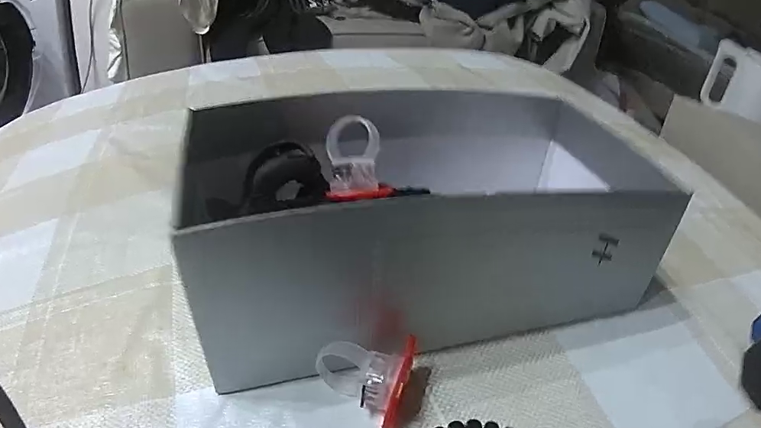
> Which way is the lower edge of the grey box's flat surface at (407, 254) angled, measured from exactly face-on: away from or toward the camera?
Away from the camera
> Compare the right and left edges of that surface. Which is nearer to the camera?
The left edge
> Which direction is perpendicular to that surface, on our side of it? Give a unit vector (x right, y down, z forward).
[0.29, 0.52, -0.80]
